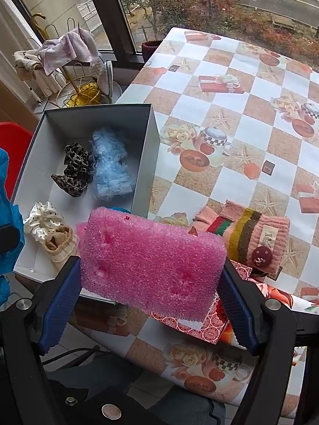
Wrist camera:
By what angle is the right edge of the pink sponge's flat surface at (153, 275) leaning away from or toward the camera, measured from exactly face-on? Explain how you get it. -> Normal (right, down, forward): (-0.10, 0.08, -0.99)
Result: toward by 8°
